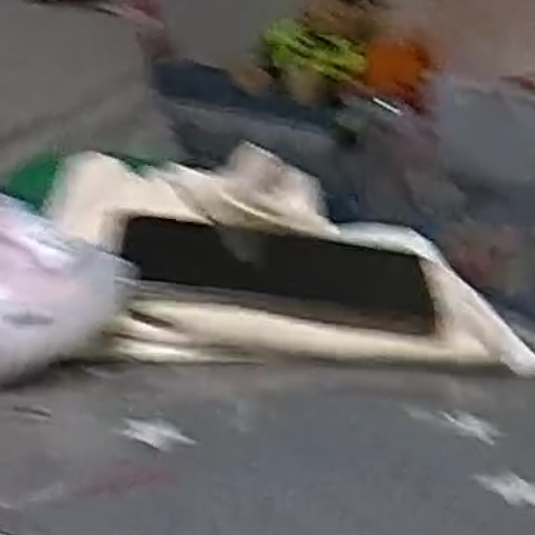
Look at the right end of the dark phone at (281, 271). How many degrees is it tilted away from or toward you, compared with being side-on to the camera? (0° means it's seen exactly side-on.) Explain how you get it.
Ends: right (441, 303); left (120, 248)
Axis, left to right (right, down, forward): x=0.99, y=0.15, z=0.07
Result: Away by 5 degrees.
